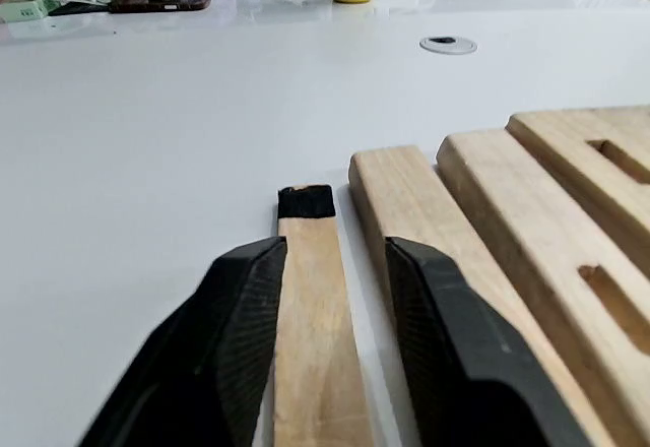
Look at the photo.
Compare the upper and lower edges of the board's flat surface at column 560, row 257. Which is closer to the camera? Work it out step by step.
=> Normal (right, down, forward): [-0.03, -0.71, -0.70]
Result: The lower edge.
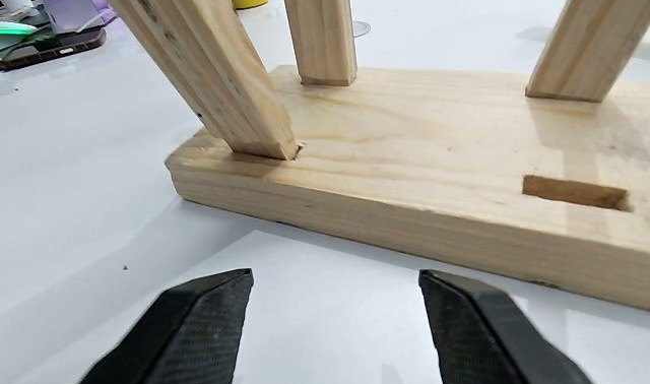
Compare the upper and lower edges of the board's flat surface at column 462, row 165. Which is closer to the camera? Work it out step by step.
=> Normal (right, down, forward): [-0.13, -0.77, -0.62]
Result: The lower edge.
